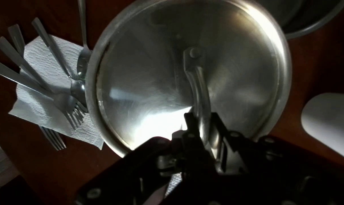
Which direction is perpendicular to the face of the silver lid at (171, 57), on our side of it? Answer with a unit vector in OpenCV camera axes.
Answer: [0.07, 0.24, -0.97]
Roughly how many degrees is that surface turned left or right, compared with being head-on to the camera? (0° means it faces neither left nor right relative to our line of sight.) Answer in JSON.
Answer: {"direction": "right", "degrees": 4}
